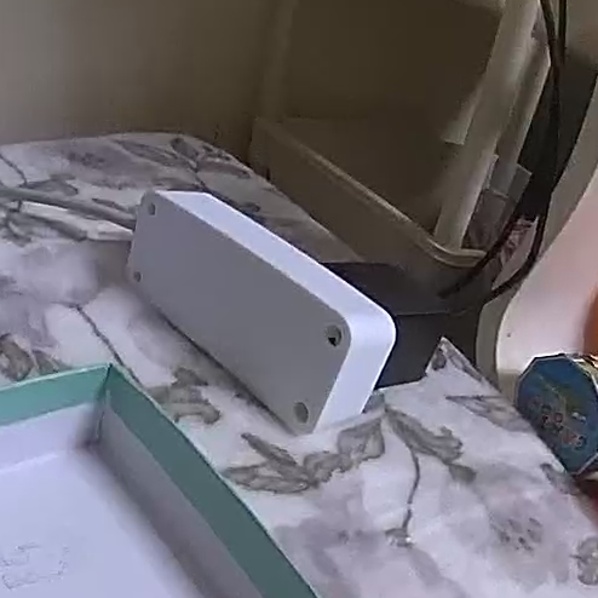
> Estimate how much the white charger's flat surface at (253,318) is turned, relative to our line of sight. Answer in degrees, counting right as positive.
-43
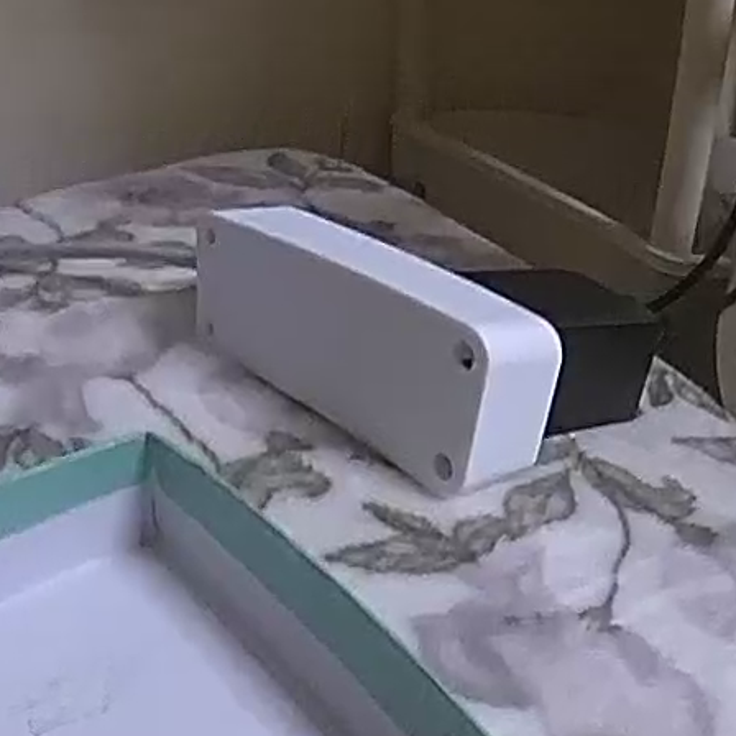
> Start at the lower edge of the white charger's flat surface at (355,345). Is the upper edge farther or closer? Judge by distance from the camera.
Closer
